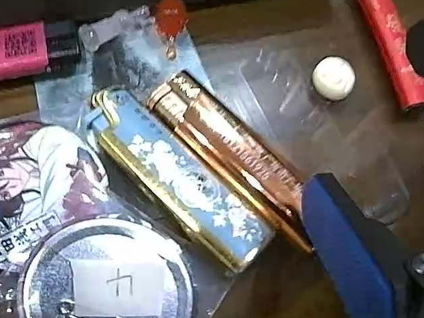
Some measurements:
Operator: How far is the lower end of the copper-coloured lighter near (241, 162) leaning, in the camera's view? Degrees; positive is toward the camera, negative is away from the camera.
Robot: 5
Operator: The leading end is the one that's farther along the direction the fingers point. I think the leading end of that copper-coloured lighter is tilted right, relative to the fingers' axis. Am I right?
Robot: no
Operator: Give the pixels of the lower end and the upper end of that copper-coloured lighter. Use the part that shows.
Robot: (320, 242) and (163, 82)
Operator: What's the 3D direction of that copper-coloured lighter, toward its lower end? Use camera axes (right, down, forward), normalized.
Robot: [0.68, 0.72, -0.14]
